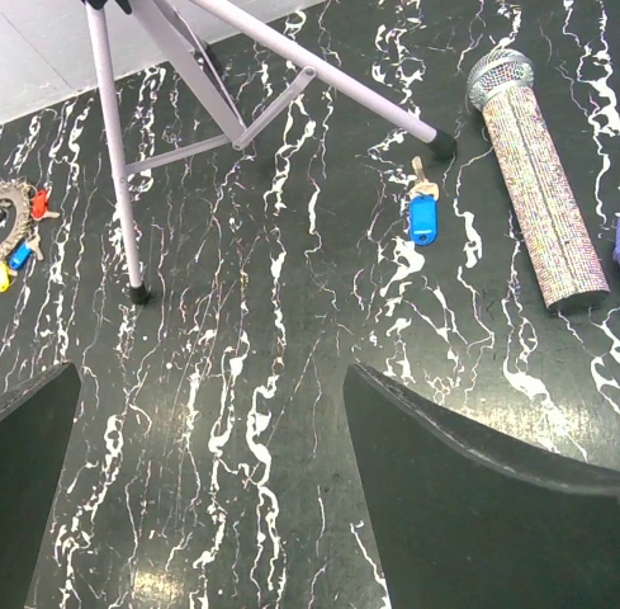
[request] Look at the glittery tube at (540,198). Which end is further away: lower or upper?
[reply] the upper end
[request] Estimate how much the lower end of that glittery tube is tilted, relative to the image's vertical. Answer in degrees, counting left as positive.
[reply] -20
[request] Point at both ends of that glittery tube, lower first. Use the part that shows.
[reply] (578,306) and (501,91)
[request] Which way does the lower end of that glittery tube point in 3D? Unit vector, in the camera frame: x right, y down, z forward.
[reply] (0.13, 0.93, -0.35)
